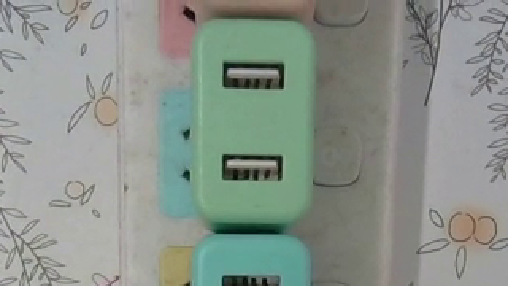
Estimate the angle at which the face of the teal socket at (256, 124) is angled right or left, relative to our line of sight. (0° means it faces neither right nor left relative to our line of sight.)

Right by 4°.

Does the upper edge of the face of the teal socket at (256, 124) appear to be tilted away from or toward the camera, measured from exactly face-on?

Away from the camera.

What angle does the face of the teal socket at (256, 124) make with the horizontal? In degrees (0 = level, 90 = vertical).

2°.

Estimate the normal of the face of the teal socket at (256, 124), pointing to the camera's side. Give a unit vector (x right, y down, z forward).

(0.06, -0.19, -0.98)

